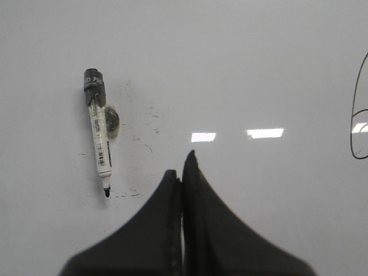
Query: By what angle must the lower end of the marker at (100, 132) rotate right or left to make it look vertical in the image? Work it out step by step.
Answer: Ends: lower (107, 197); upper (92, 68)
Result: turn it left by 7 degrees
